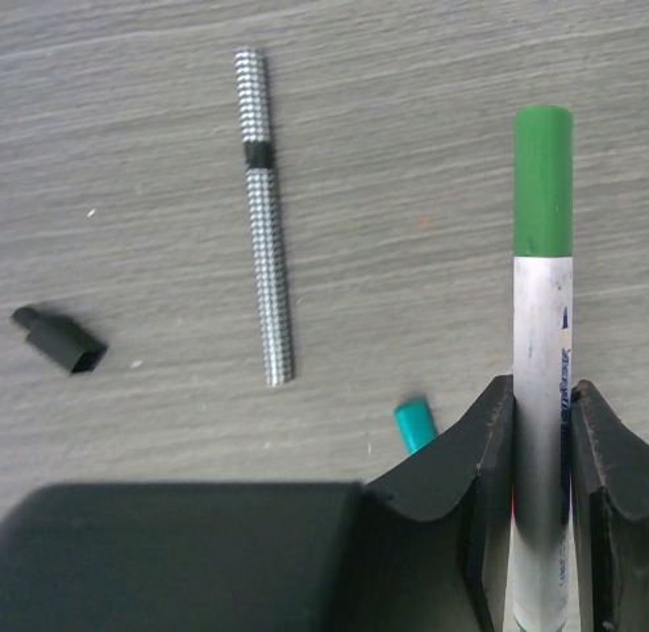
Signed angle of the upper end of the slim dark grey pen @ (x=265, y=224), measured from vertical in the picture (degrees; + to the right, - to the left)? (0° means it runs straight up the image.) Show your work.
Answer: Ends: upper (x=249, y=48); lower (x=282, y=385)
Result: -6
